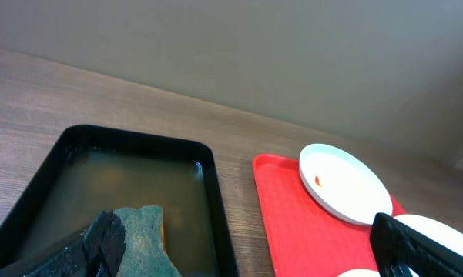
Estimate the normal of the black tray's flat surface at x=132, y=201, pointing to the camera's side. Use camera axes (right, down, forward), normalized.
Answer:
x=0.31, y=-0.81, z=-0.50
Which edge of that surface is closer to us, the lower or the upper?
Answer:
Lower.
